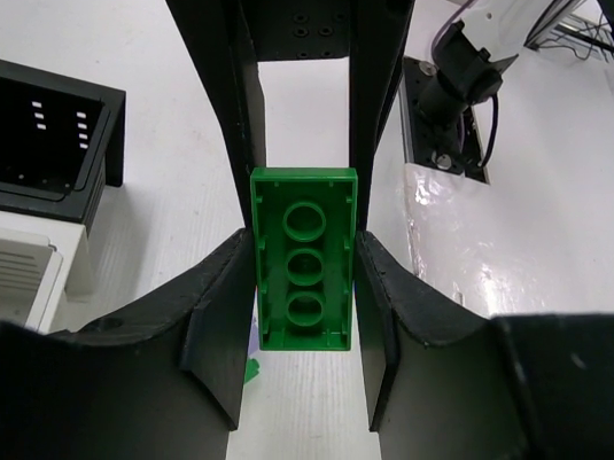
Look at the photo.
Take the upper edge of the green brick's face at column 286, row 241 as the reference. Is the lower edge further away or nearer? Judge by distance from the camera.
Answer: Further away.
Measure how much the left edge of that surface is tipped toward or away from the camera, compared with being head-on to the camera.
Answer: 5° away.
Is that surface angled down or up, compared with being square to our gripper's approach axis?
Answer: Up.
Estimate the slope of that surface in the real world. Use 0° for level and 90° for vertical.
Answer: 55°.
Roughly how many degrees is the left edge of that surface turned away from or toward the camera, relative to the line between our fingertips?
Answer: 0°.
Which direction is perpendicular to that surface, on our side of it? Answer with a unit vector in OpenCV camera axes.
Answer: [-0.03, 0.44, -0.90]
